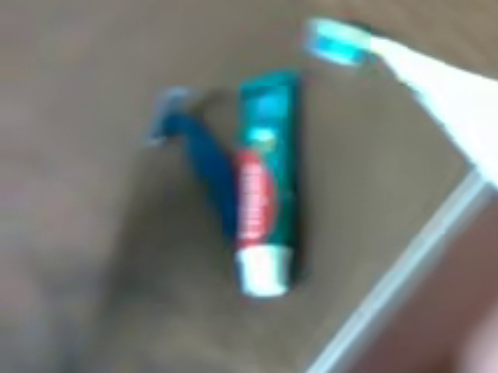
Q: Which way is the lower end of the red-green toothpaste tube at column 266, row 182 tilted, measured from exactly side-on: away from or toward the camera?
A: Toward the camera.
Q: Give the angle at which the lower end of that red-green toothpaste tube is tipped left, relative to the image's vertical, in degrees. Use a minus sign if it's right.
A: 2
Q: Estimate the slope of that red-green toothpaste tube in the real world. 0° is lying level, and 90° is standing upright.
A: 3 deg.
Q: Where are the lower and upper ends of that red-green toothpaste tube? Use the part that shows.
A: column 263, row 296 and column 269, row 71
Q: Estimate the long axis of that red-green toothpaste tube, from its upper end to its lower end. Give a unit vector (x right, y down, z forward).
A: [-0.01, 0.88, -0.48]
